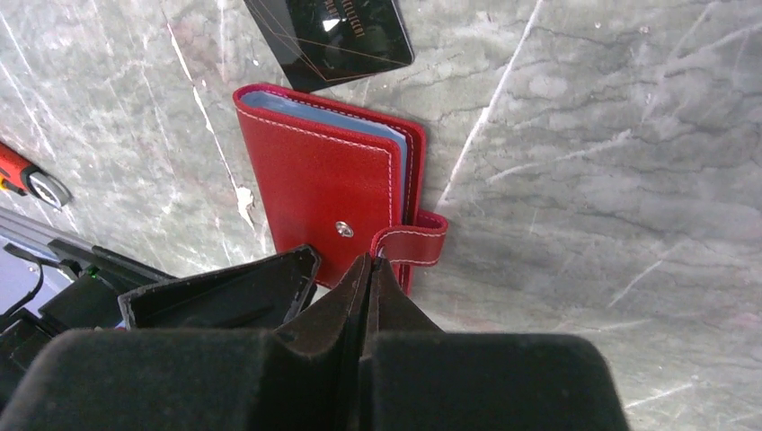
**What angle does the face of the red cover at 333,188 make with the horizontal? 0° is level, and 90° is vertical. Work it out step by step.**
Normal (right, down, forward): x=-0.43, y=0.64, z=-0.63
Up: x=-0.44, y=0.62, z=-0.65
Result: 2°

